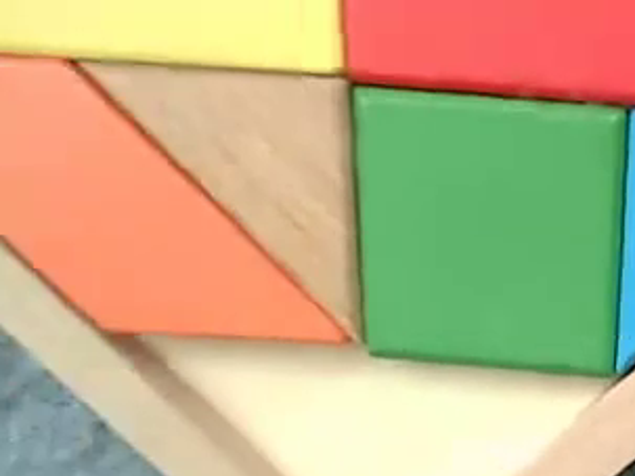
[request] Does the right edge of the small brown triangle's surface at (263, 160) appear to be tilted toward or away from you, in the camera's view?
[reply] Toward
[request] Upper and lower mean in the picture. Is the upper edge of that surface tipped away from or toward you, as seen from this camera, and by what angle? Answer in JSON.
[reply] {"direction": "toward", "degrees": 4}
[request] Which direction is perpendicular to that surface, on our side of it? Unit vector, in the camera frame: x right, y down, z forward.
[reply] x=-0.37, y=0.13, z=-0.92
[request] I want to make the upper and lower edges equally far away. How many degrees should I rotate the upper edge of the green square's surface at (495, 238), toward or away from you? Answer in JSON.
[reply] {"turn": "away", "degrees": 6}
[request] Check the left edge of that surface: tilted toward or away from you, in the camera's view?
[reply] Away
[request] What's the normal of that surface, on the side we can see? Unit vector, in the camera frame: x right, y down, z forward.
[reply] x=-0.37, y=0.12, z=-0.92
